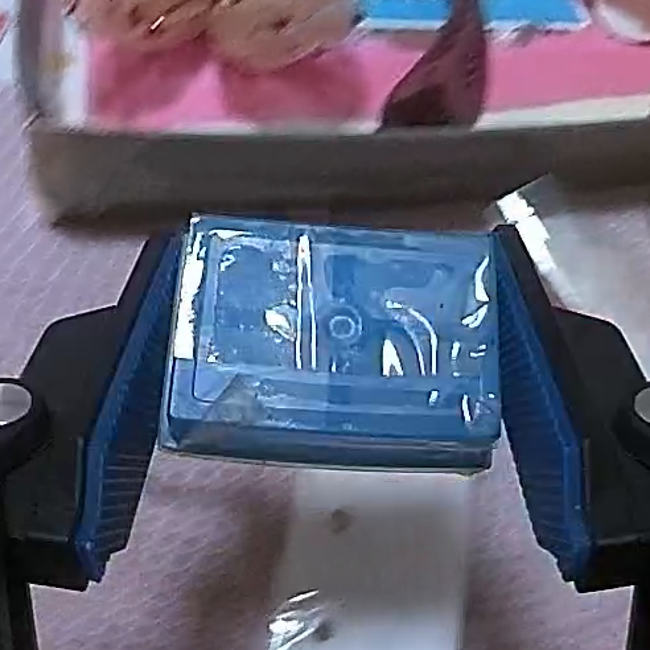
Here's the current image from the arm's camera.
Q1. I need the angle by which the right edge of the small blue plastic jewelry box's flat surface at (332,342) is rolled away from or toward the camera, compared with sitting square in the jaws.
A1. 7 degrees away

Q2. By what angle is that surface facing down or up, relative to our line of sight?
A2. 14 degrees up

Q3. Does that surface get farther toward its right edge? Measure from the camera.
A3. Yep

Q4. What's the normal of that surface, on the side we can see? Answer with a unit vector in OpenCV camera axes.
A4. x=0.14, y=-0.25, z=-0.96

